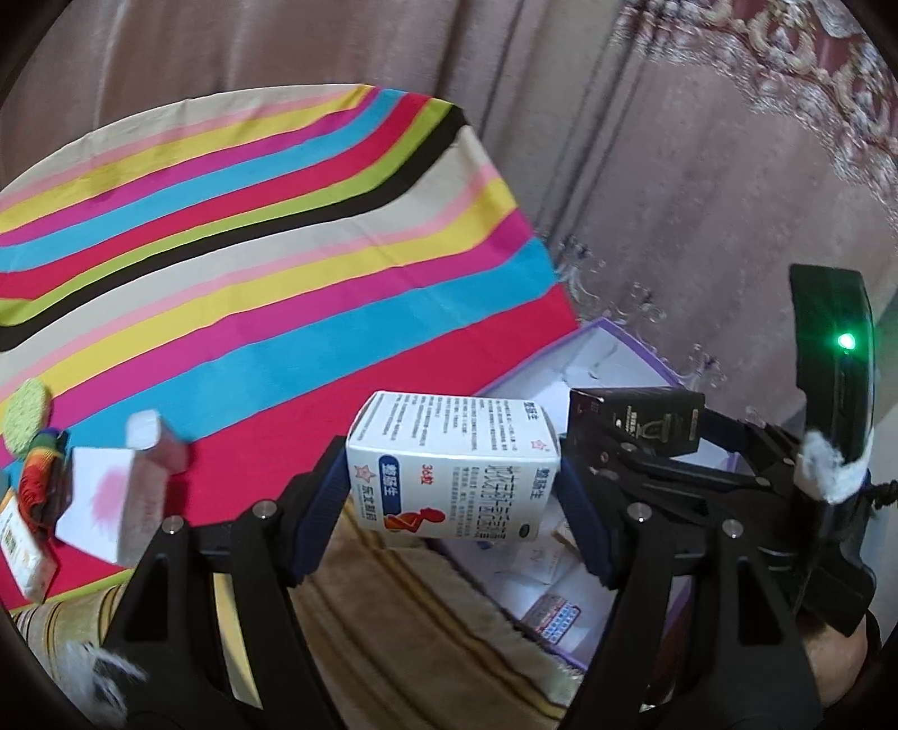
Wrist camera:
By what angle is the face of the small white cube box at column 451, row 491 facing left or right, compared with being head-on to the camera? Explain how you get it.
Normal (right, down, forward): [-0.05, 0.37, -0.93]
Result: 3° left.

